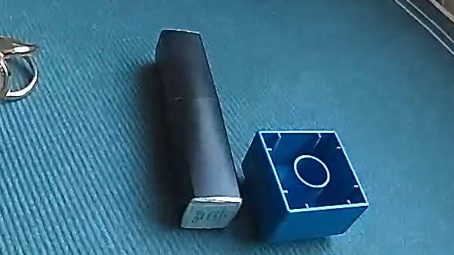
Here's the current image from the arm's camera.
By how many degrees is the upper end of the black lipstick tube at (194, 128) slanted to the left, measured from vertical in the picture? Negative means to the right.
12
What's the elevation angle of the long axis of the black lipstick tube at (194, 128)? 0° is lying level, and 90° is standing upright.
1°
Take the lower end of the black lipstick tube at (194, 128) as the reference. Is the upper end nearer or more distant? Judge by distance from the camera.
More distant
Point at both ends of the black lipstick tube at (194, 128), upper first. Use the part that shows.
(173, 28) and (214, 230)
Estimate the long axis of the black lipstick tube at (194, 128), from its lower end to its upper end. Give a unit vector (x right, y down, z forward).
[-0.19, -0.77, 0.61]
